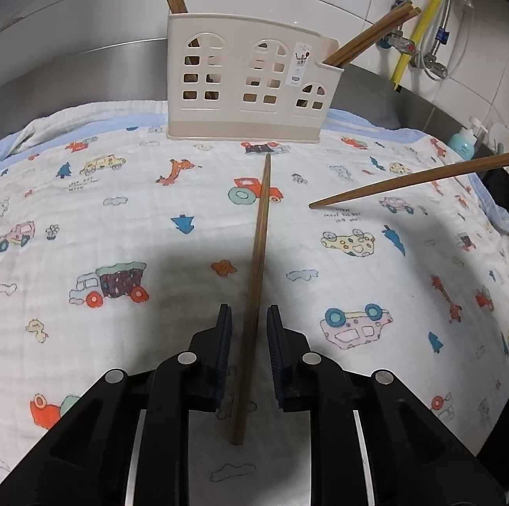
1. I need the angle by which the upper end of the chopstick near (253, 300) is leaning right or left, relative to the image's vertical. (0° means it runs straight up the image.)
6° right
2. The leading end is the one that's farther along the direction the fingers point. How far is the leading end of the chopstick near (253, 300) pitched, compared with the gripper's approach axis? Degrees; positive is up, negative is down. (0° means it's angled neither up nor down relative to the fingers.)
37
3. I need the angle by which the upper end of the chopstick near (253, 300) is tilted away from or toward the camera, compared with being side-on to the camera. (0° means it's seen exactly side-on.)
39° away
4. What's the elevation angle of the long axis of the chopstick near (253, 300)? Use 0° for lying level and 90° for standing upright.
0°
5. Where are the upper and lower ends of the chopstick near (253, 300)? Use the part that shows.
(269, 153) and (235, 444)
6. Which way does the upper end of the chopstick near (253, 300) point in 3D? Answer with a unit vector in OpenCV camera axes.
[0.10, -0.79, 0.60]
